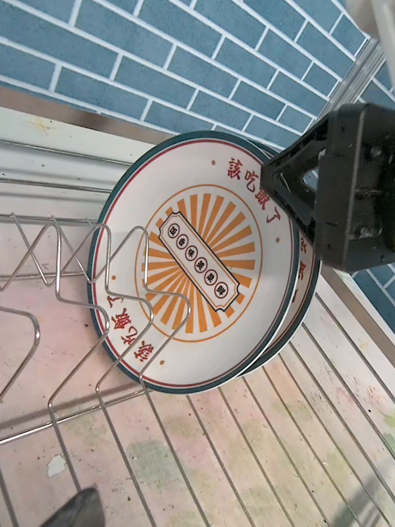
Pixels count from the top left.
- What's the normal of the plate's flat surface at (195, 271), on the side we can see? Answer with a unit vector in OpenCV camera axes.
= [-0.54, -0.21, -0.82]
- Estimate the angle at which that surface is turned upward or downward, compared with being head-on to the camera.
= 13° upward.
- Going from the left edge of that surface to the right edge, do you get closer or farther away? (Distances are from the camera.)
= Closer.
